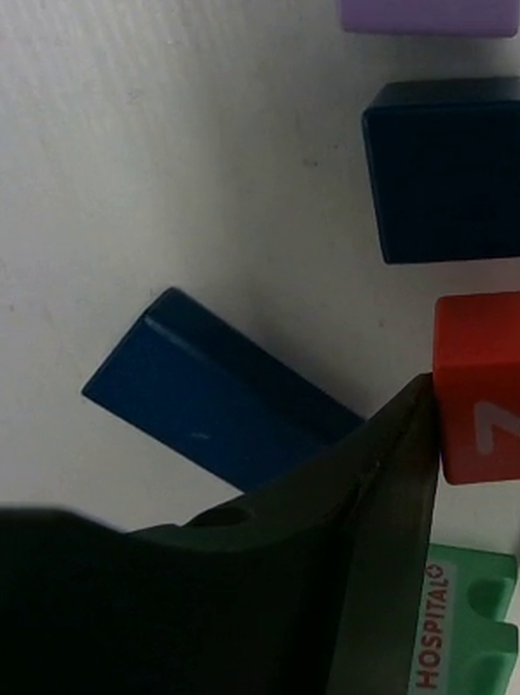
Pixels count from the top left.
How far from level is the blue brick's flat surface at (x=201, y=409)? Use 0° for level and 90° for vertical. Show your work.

Normal (right, down, forward): x=-0.28, y=0.44, z=-0.85
Up: x=-0.29, y=0.49, z=-0.82
Result: 3°

